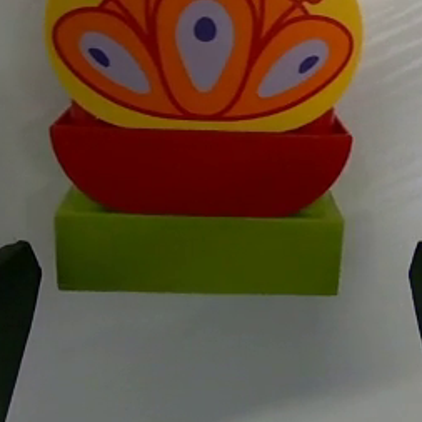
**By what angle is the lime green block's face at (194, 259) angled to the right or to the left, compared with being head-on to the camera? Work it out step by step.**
Normal (right, down, forward): [-0.02, 0.37, -0.93]
Result: 3° to the left

